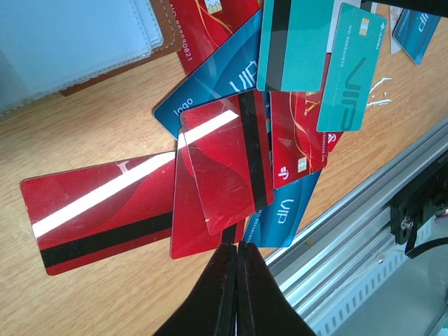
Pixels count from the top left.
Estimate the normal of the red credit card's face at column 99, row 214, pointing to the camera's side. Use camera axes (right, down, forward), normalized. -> x=0.48, y=0.35, z=-0.80
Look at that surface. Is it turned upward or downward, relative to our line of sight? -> down
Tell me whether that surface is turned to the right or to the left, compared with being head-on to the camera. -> right
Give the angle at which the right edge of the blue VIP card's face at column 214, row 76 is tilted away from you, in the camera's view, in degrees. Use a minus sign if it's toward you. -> 27
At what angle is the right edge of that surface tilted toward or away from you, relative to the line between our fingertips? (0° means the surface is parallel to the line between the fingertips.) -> away by 32 degrees
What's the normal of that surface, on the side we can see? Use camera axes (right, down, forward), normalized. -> x=0.48, y=0.34, z=-0.81
